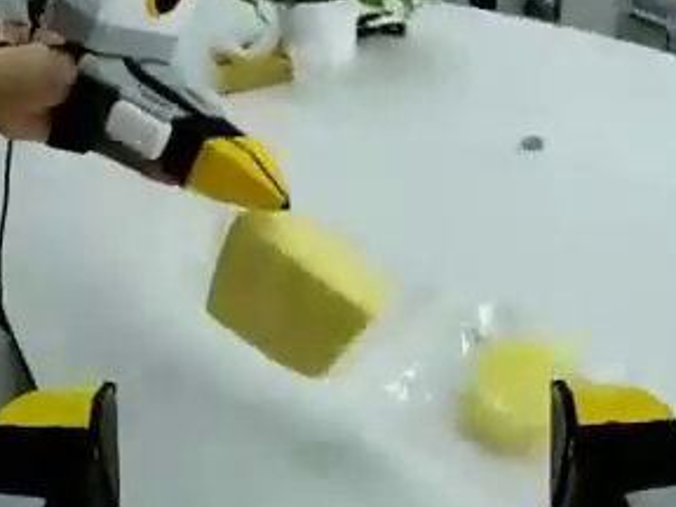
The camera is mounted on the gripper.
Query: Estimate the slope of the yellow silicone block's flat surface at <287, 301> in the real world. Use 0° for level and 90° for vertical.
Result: 72 degrees
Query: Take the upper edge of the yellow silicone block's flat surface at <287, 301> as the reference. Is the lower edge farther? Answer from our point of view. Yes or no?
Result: yes
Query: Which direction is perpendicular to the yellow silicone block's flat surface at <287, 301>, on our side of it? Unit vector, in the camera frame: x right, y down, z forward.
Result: x=-0.28, y=0.40, z=-0.87
